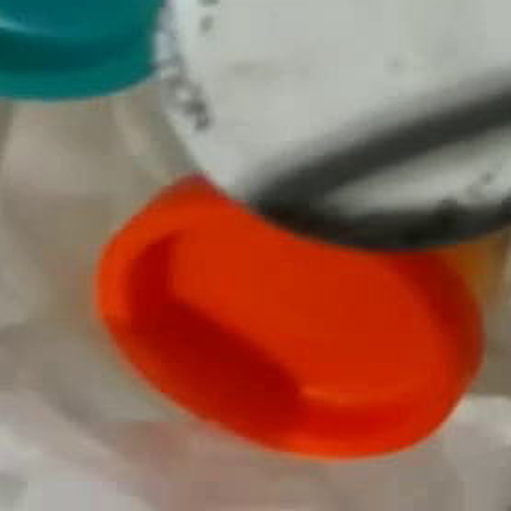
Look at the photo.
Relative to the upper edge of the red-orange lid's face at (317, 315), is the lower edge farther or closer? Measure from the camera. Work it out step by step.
Normal (right, down, forward): x=-0.51, y=0.64, z=-0.58
Result: Farther.
